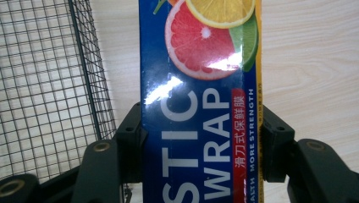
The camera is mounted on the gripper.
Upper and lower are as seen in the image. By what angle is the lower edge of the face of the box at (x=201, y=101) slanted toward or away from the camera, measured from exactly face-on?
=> 0°
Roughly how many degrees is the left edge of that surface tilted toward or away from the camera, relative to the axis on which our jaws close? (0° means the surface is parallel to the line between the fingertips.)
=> away from the camera by 2°
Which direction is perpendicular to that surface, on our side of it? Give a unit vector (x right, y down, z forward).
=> [-0.03, 0.00, -1.00]
